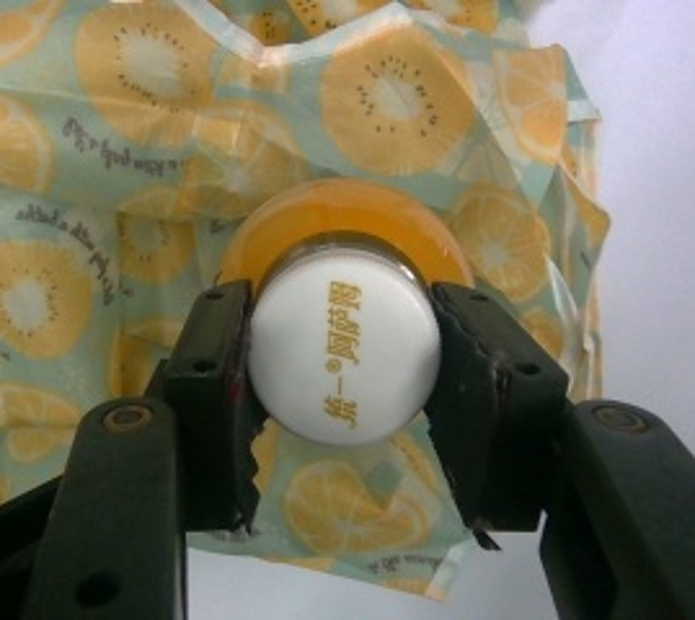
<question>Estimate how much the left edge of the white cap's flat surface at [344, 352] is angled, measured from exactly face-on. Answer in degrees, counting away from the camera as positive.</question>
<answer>-1</answer>
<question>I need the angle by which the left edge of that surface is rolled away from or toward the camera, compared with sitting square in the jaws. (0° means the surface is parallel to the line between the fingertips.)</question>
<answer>4° away from the camera</answer>
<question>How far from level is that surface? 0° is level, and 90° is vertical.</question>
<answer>3°</answer>
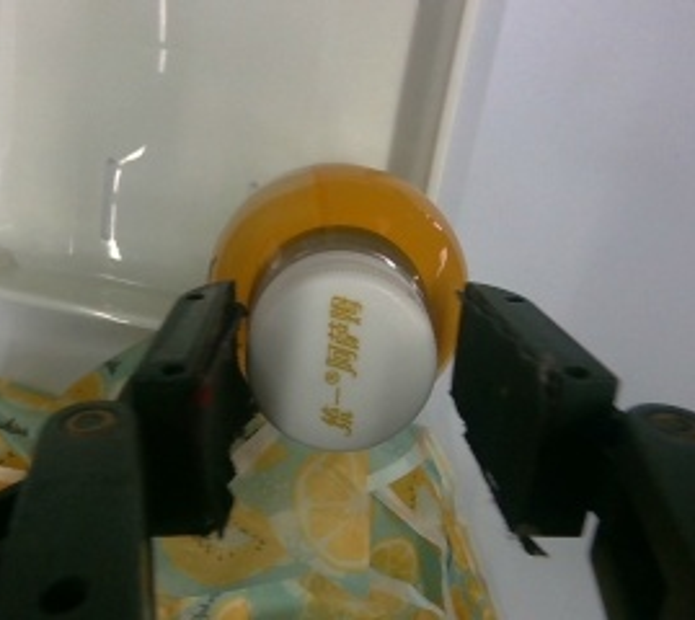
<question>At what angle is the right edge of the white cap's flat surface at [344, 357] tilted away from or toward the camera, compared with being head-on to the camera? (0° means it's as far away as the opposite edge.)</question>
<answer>0°</answer>
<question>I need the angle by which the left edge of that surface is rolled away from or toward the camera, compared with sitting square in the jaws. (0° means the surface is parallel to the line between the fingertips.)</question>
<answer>4° away from the camera</answer>
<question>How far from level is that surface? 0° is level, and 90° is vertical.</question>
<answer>3°</answer>
